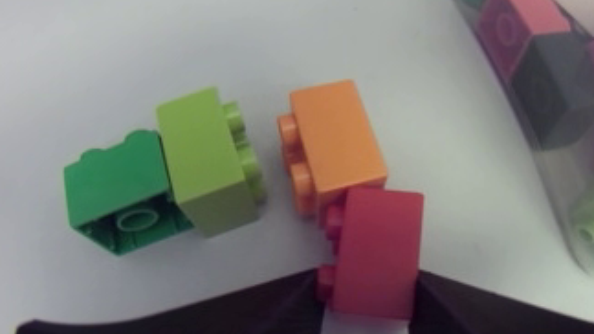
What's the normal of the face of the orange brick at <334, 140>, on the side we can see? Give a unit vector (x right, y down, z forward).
(-0.06, -0.40, -0.92)
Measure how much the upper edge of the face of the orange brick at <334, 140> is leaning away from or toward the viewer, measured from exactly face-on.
27° away
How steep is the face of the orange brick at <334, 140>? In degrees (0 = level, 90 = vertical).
2°
